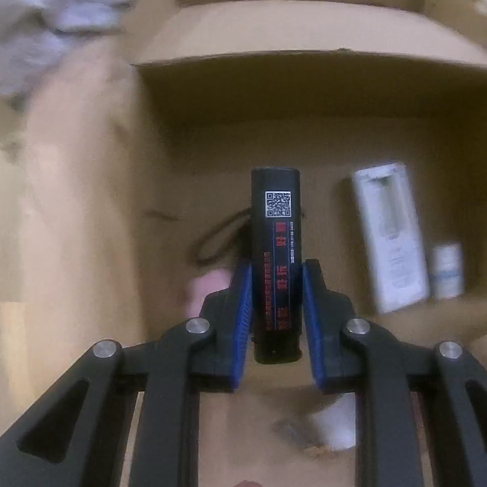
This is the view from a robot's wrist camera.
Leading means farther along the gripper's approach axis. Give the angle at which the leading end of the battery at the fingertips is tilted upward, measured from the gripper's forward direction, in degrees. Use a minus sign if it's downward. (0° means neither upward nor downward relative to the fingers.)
71
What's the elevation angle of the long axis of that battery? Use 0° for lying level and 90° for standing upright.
20°
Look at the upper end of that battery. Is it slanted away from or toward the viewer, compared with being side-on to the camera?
toward the viewer
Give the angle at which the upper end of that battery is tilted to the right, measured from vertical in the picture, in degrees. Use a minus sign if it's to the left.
-1
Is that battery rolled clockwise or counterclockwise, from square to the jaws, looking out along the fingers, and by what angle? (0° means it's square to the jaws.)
1° counterclockwise
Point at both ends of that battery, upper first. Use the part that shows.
(275, 167) and (279, 363)
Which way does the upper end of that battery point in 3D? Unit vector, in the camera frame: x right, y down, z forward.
(-0.02, -0.99, -0.11)
